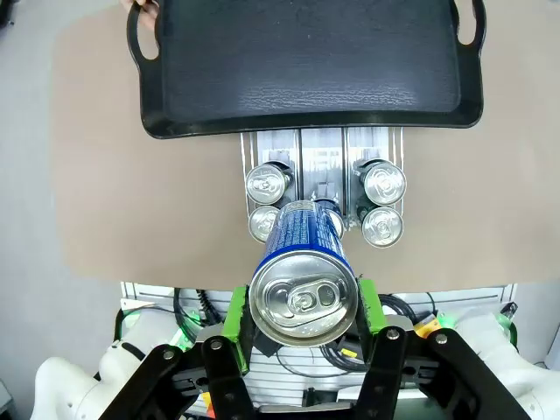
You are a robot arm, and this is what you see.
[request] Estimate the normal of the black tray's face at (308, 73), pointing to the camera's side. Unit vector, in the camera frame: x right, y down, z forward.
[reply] [-0.12, 0.24, -0.96]
